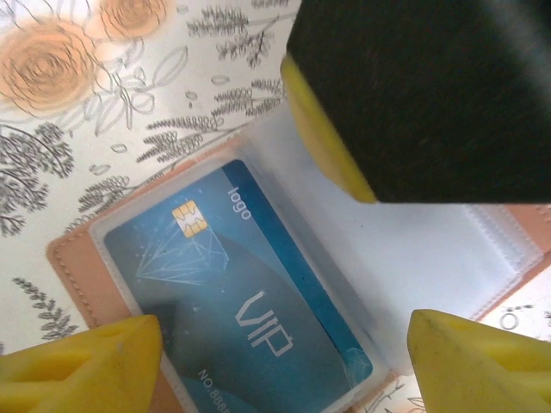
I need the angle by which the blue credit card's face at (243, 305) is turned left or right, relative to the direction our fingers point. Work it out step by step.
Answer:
Normal (right, down, forward): (0.06, -0.18, -0.98)
Fingers: (0.01, -0.43, 0.90)
Result: Right by 6°
